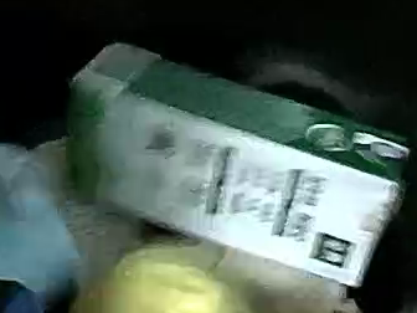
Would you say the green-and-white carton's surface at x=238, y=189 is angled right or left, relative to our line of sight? Left.
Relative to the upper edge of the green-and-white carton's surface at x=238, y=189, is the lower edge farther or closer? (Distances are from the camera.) Farther.
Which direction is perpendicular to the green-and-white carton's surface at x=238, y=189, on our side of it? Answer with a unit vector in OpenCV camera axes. (-0.22, 0.22, -0.95)
